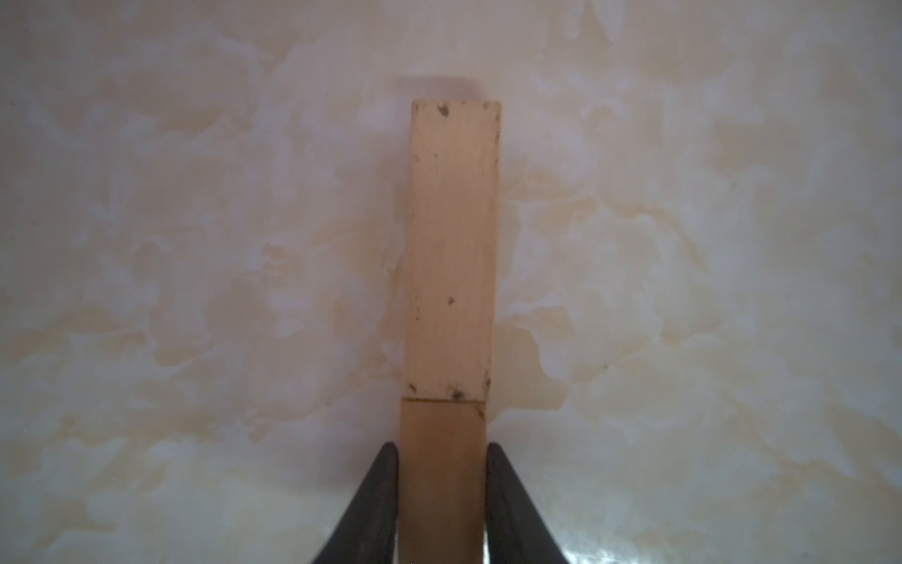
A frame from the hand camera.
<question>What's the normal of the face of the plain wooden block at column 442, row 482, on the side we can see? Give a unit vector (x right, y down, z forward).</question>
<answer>x=0.01, y=-0.02, z=-1.00</answer>
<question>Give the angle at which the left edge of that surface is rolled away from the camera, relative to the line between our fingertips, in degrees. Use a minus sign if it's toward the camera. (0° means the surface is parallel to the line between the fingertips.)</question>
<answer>1</answer>
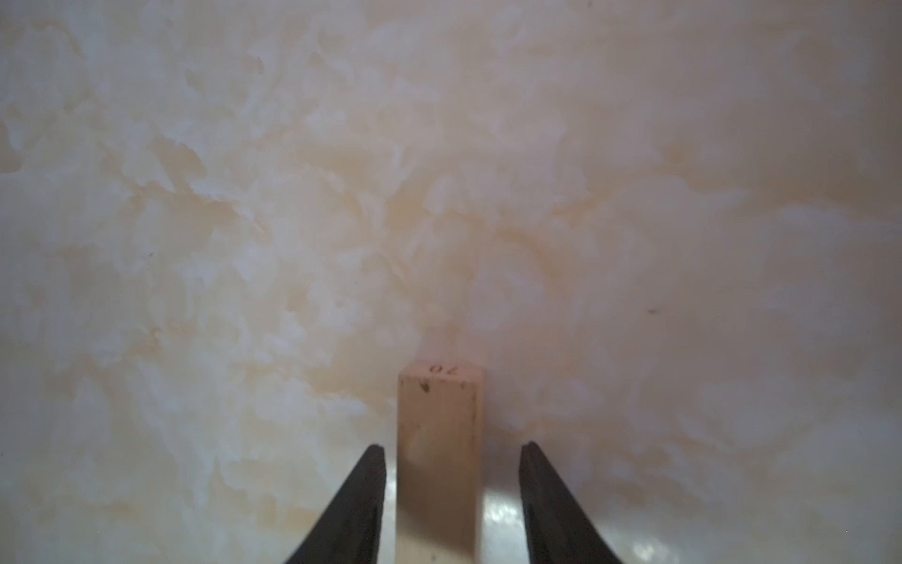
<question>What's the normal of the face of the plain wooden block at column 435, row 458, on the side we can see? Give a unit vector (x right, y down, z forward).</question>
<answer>x=-0.17, y=-0.02, z=-0.98</answer>
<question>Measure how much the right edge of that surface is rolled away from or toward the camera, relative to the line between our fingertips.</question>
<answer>10° toward the camera.</answer>
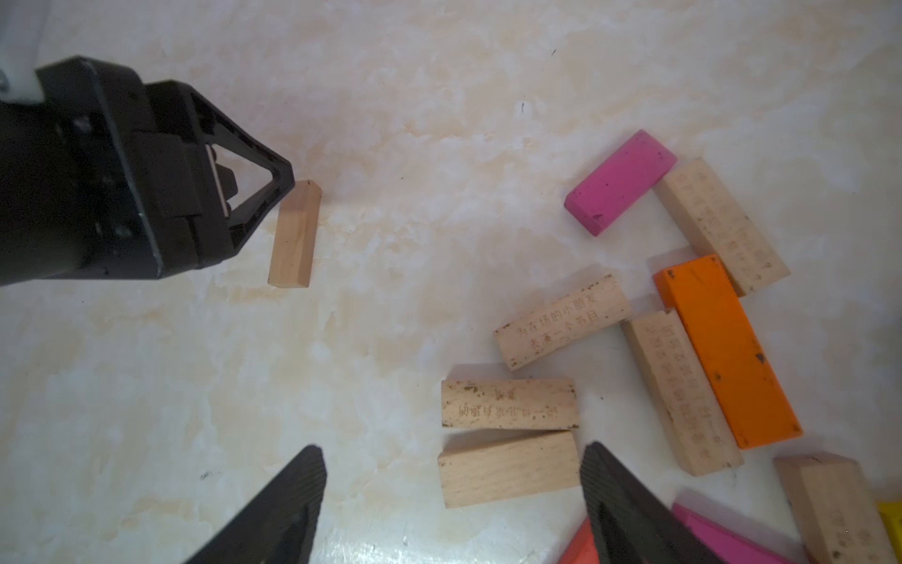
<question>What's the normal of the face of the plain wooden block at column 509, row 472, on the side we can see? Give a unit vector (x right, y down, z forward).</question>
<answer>x=-0.17, y=-0.20, z=-0.96</answer>
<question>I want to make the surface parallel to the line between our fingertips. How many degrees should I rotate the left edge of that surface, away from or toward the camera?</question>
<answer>Turn it 10° toward the camera.</answer>
